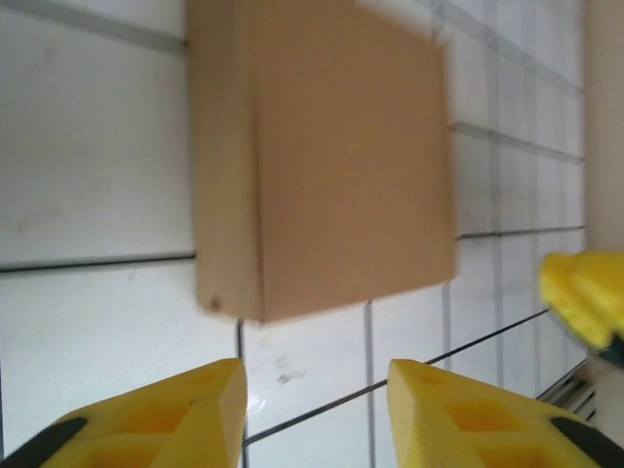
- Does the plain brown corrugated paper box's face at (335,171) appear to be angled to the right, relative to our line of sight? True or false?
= true
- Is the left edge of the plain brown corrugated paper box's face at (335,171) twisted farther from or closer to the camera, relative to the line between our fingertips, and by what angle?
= closer to the camera by 40°
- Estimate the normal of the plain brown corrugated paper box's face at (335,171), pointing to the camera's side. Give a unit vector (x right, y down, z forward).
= (0.64, -0.02, -0.76)
